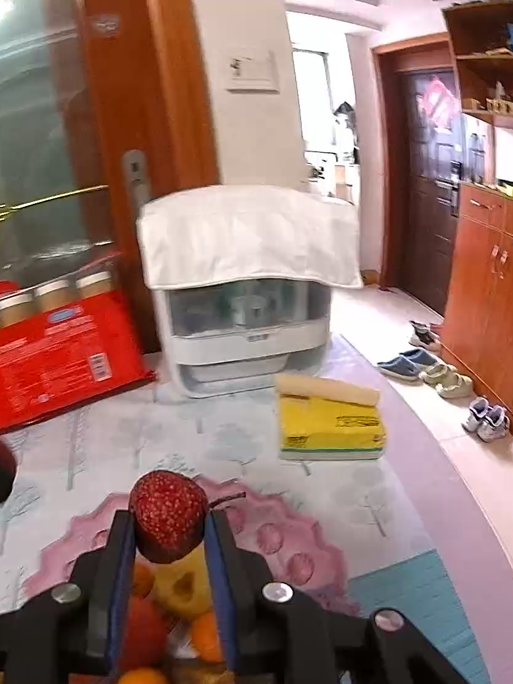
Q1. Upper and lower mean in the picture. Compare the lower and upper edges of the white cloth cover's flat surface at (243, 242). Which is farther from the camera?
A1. upper

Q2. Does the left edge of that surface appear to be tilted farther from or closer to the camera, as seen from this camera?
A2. closer

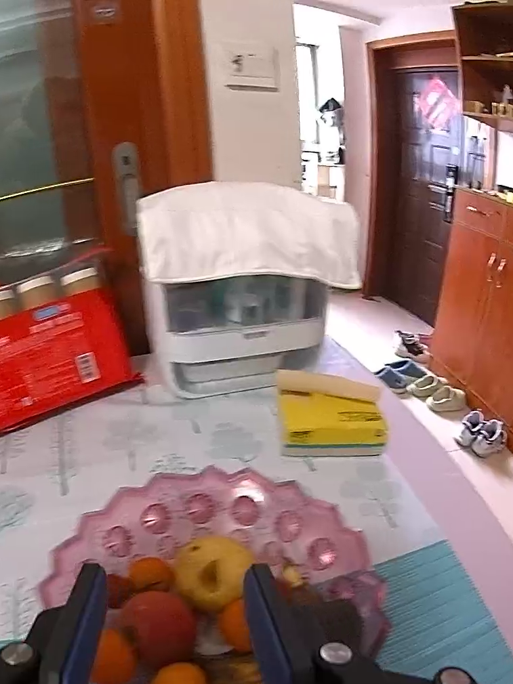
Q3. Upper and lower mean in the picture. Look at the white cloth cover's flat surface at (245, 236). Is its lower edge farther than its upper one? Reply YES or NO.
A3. NO

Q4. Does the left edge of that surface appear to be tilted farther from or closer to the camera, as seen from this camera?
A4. closer

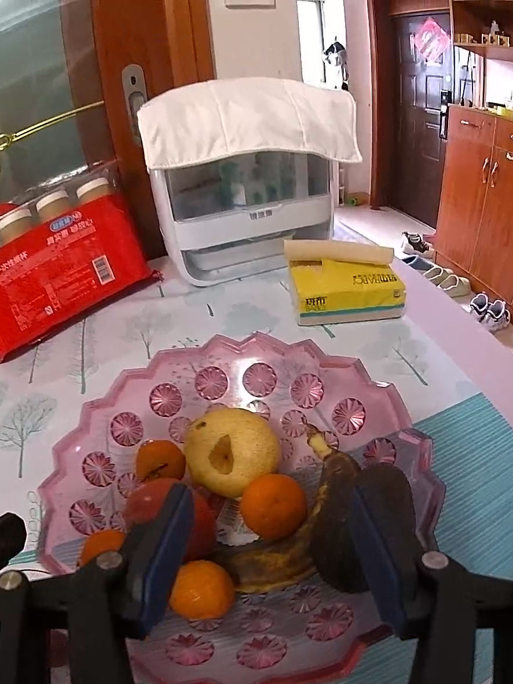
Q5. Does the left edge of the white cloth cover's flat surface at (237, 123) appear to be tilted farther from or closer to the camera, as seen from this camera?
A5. closer

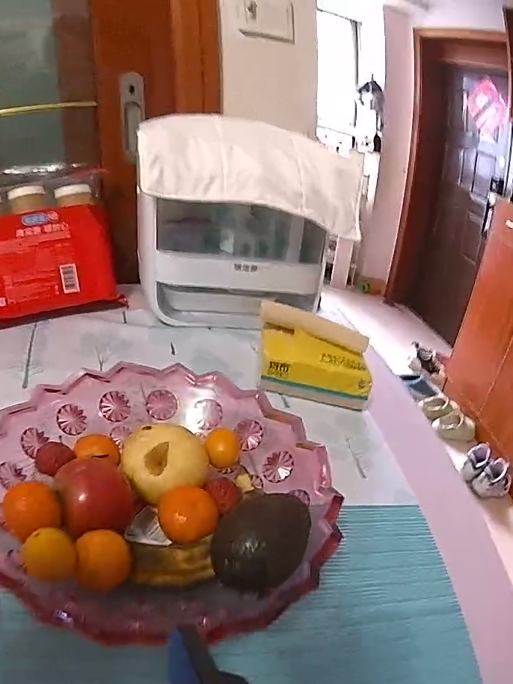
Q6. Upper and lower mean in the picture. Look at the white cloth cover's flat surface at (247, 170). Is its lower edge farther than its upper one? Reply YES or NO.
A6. NO

